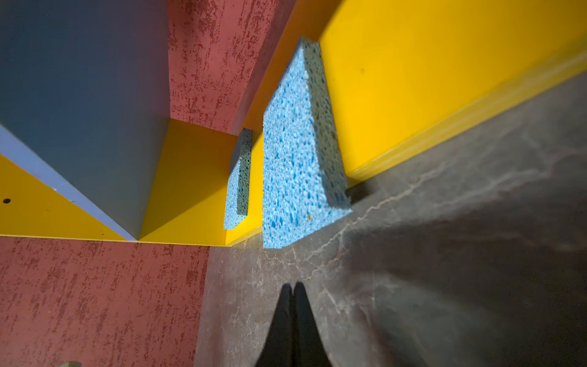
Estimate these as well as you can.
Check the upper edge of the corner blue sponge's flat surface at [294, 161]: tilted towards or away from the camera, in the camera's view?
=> Away.
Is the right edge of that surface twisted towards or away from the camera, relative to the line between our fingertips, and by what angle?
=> 63 deg towards.
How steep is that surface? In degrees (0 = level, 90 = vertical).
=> 1 deg.
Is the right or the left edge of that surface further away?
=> Left.
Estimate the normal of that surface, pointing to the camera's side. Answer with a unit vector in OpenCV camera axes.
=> [-0.88, -0.15, -0.45]
